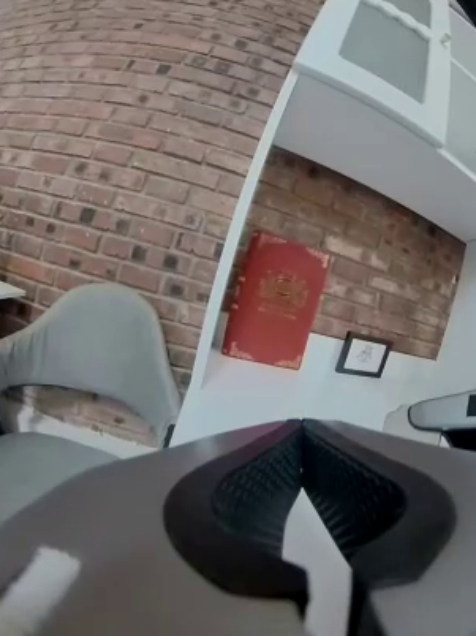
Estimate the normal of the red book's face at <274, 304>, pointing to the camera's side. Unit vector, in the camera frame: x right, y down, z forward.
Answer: [0.01, 0.16, -0.99]
